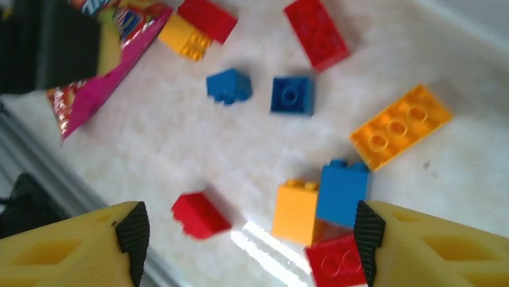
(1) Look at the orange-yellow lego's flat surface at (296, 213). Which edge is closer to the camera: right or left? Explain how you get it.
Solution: Normal (right, down, forward): [-0.46, -0.06, -0.88]
Result: right
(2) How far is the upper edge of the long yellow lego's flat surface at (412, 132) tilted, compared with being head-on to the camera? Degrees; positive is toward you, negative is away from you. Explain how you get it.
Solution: Normal (right, down, forward): [-0.48, -0.09, -0.87]
Result: -7
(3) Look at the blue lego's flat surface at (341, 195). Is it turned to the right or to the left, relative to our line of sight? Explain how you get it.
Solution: Normal (right, down, forward): [-0.46, -0.05, -0.89]
Result: left
